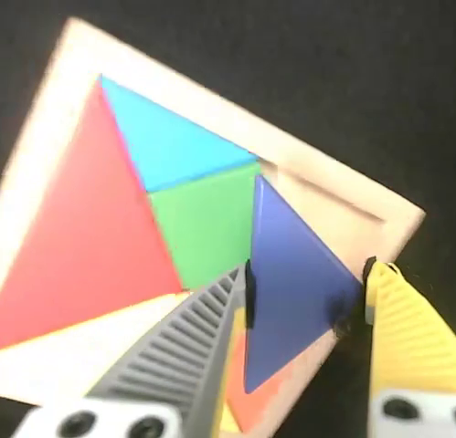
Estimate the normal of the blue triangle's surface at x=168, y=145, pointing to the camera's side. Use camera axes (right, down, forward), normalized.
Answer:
x=0.04, y=0.33, z=-0.94
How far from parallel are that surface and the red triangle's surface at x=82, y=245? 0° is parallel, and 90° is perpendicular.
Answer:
0 degrees
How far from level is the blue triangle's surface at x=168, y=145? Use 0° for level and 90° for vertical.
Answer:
0 degrees
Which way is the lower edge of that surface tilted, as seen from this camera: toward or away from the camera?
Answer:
away from the camera
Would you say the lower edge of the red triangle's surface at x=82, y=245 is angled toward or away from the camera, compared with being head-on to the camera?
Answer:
away from the camera
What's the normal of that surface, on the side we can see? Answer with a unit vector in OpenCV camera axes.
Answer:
x=0.04, y=0.32, z=-0.95
